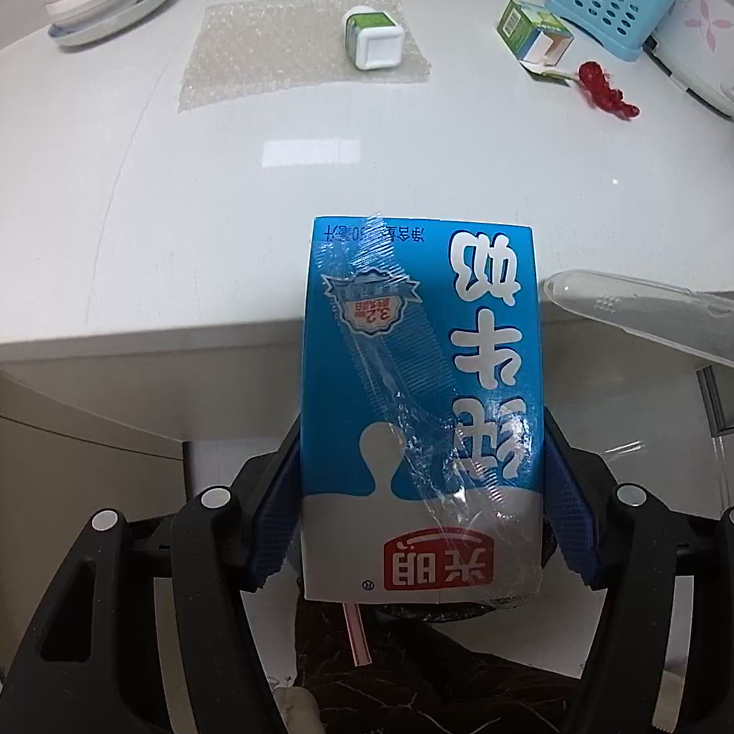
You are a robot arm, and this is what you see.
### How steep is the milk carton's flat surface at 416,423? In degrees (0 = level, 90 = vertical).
11°

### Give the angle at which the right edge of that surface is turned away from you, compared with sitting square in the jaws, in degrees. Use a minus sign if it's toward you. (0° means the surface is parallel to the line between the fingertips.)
4

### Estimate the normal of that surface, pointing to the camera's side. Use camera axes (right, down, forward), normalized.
(-0.05, -0.12, -0.99)

